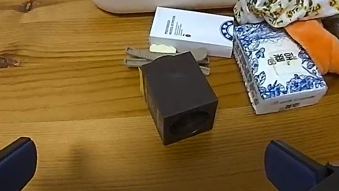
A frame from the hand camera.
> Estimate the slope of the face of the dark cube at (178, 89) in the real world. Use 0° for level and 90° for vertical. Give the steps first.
Normal (right, down, forward): [-0.01, -0.58, -0.81]
Up: [0.00, -0.57, -0.82]
Result: 1°
